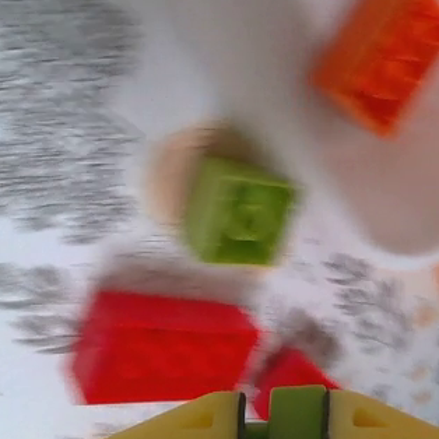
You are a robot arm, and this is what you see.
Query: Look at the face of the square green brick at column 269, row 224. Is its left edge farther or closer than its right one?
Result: closer
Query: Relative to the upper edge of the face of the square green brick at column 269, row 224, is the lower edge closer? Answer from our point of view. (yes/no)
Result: no
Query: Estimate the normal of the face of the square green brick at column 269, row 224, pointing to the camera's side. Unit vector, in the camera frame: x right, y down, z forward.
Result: (0.42, 0.43, -0.80)
